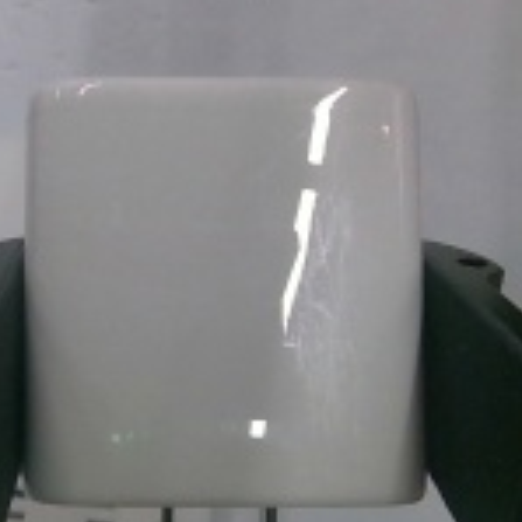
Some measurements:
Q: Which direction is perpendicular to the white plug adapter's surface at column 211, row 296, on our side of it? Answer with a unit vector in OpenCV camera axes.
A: (0.14, -0.09, -0.99)
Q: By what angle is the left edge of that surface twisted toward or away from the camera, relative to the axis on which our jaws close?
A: 1° away.
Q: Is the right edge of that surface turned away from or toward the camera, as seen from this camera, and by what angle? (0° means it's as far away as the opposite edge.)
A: 4° away.
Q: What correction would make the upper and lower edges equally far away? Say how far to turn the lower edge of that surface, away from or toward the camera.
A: Turn it 3° away from the camera.
